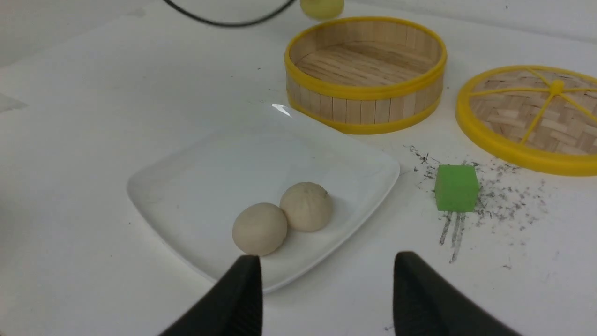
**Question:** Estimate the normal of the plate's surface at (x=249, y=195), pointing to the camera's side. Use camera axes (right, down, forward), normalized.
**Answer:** [-0.09, -0.76, -0.64]

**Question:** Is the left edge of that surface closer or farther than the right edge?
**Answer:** farther

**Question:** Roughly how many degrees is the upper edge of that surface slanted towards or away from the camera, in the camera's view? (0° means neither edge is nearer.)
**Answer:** 47° away from the camera

